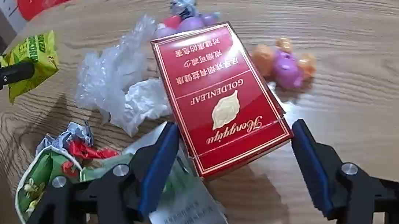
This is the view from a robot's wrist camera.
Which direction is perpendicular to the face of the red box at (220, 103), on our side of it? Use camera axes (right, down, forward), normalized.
[-0.04, -0.41, -0.91]
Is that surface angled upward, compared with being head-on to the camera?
yes
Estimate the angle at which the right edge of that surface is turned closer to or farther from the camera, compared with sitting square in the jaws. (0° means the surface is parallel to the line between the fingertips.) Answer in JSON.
{"direction": "farther", "degrees": 5}
